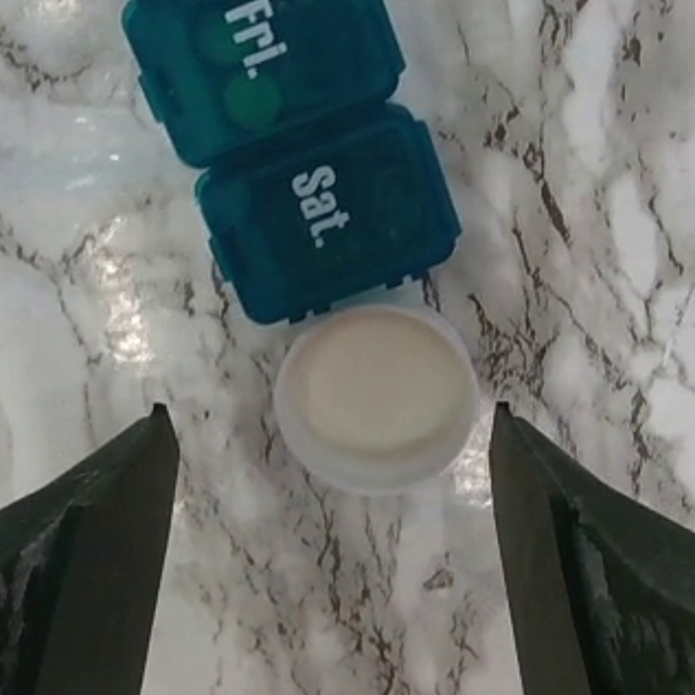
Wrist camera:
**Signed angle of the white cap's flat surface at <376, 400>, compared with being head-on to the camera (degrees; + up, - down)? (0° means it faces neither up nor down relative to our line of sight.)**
-23

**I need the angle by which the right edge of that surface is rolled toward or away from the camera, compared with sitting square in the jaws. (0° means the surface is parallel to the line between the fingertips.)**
0 degrees

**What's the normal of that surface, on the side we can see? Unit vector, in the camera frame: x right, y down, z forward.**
(-0.02, 0.34, -0.94)

